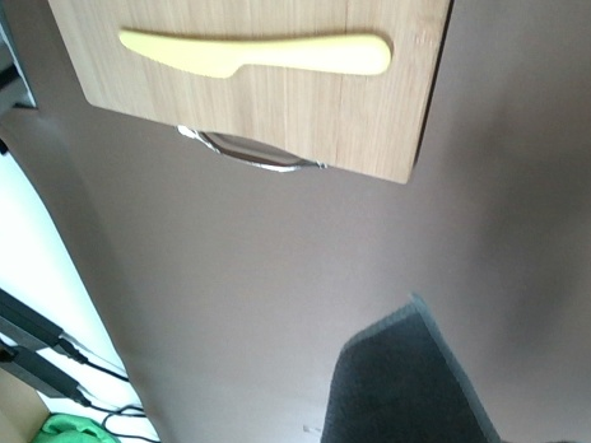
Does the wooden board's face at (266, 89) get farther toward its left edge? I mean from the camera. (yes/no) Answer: Yes
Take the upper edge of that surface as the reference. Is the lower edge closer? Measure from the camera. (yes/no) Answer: No
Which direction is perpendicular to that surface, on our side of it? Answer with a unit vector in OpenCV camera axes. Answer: [-0.32, 0.64, -0.69]
